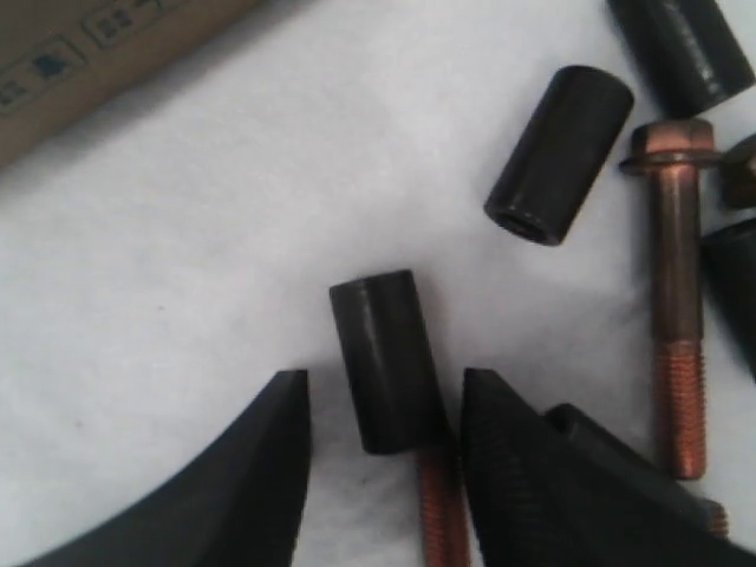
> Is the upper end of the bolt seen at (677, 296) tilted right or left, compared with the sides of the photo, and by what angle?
Left by 3 degrees
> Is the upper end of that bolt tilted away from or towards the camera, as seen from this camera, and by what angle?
Towards the camera by 5 degrees
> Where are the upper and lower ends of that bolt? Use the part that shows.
(669, 120) and (687, 479)
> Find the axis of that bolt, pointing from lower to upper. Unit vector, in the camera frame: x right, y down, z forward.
[-0.05, -1.00, -0.05]
